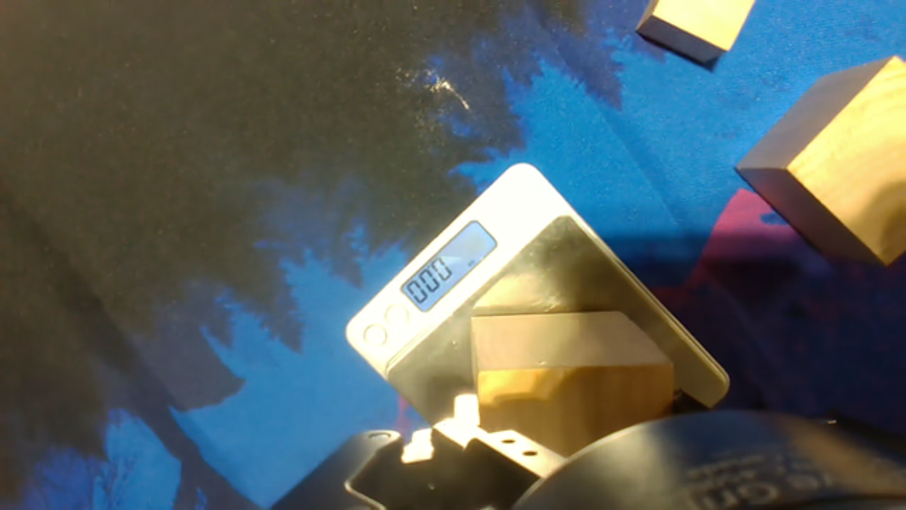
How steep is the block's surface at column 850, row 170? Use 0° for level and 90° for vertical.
2°
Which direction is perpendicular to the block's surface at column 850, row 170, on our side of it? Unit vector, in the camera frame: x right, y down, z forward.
x=-0.11, y=0.14, z=-0.98
